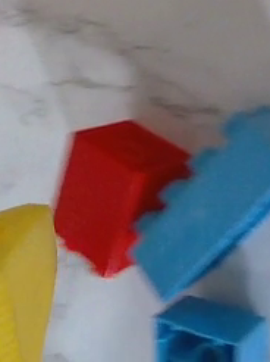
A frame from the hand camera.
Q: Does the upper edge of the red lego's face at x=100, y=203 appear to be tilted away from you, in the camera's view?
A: No
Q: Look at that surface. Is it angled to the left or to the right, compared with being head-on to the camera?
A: Left
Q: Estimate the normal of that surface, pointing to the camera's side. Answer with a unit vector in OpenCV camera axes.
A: (-0.63, 0.21, -0.75)
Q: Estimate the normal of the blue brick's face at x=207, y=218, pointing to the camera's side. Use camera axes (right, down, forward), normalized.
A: (-0.61, 0.23, -0.75)
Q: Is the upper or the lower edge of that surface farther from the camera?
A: Lower
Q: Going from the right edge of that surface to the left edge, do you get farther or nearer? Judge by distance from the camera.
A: Farther
